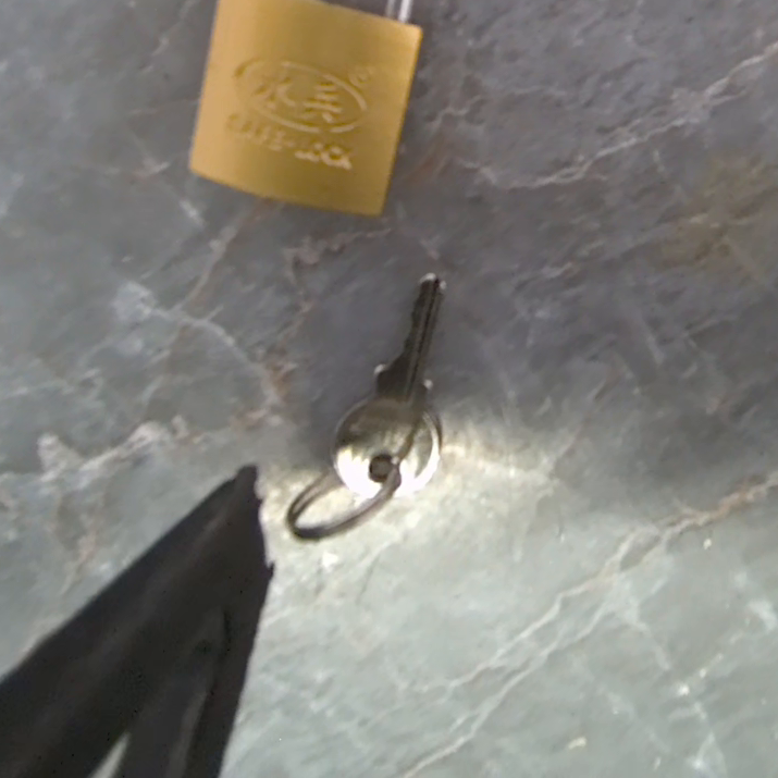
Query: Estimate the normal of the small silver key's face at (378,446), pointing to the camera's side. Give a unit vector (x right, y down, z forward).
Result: x=-0.18, y=0.48, z=-0.86
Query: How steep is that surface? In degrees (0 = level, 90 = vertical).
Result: 0 degrees.
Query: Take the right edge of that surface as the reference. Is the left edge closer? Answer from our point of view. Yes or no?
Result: No.
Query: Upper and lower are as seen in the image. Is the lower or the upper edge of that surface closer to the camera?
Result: The upper edge.
